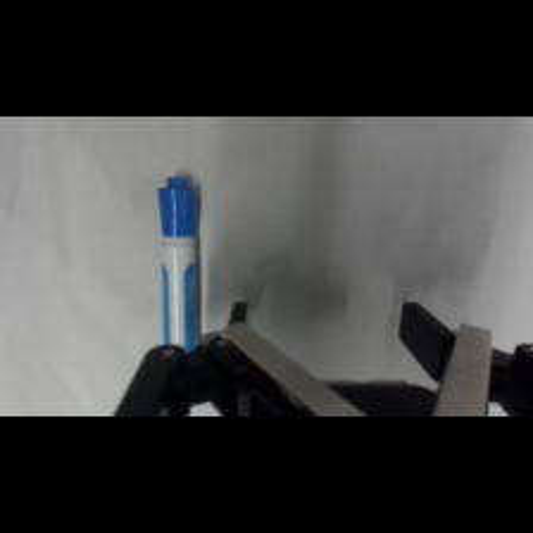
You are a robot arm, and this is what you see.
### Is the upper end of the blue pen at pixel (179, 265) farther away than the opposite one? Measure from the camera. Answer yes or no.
No.

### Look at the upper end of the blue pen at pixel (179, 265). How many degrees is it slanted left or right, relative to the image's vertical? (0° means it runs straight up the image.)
1° left.

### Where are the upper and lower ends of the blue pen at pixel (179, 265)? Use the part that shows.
(177, 179) and (181, 351)

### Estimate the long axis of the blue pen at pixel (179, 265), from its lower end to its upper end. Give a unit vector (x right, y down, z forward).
(0.05, -0.98, -0.22)

